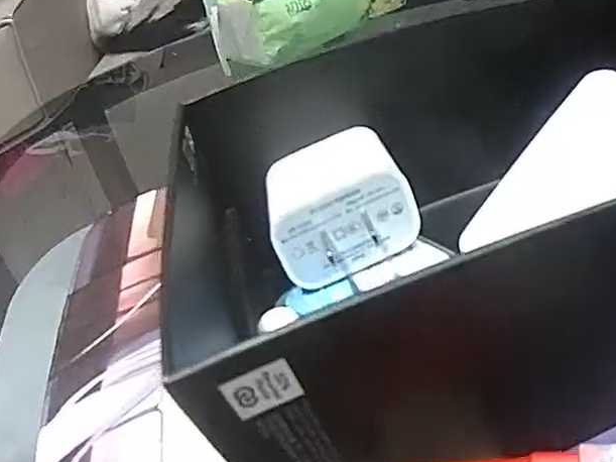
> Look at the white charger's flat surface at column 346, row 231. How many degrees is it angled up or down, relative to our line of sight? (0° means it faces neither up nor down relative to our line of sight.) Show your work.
Normal (right, down, forward): [0.09, 0.39, -0.92]
Result: 23 degrees down
